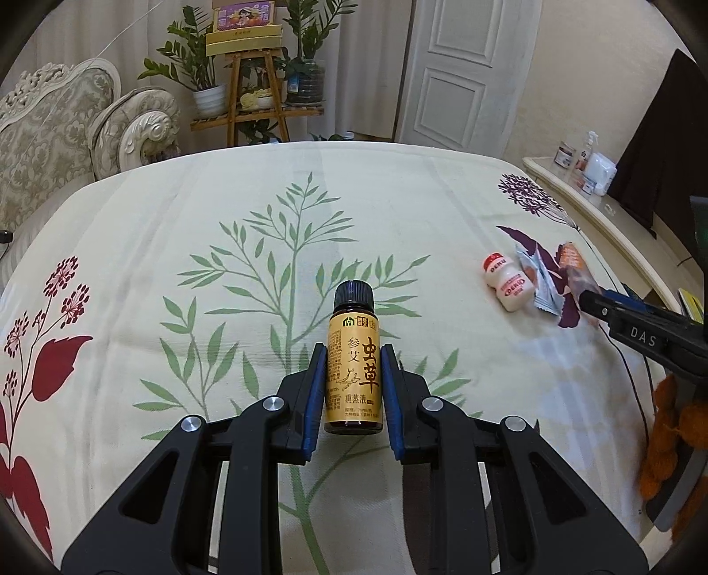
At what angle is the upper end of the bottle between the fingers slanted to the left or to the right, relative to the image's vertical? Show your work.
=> Ends: upper (354, 280); lower (353, 434)
Result: 0 degrees
